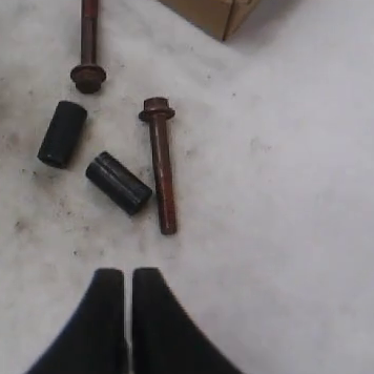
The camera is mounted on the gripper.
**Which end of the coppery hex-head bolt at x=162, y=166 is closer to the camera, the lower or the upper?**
The lower end

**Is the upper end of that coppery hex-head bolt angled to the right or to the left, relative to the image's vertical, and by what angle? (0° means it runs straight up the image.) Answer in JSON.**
{"direction": "left", "degrees": 7}

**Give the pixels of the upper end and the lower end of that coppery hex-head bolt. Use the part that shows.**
x=154, y=97 and x=170, y=234

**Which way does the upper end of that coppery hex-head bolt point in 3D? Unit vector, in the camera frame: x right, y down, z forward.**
x=-0.12, y=-0.97, z=0.22

